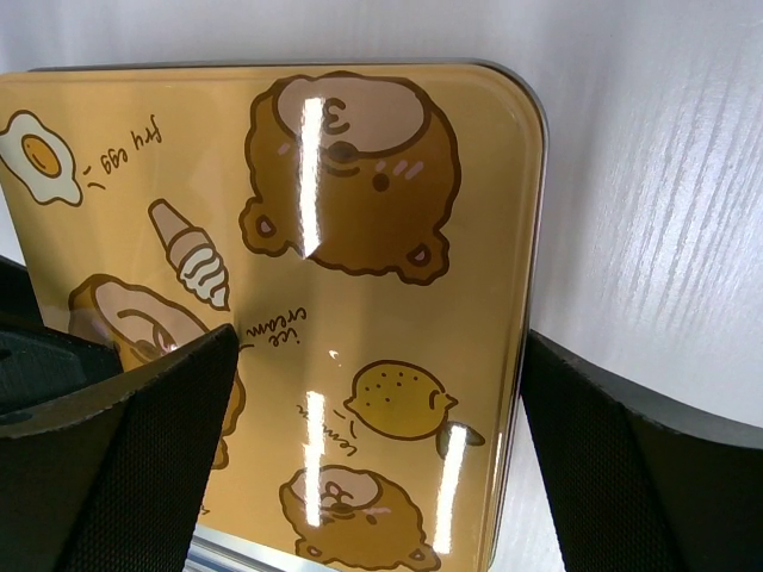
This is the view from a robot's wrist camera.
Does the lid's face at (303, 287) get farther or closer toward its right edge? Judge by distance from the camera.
closer

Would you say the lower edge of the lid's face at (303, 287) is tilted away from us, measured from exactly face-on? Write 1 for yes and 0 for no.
1

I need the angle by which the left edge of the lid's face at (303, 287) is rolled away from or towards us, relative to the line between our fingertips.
away from us by 18 degrees

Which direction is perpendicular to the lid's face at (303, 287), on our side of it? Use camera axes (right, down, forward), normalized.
(-0.32, 0.34, -0.88)

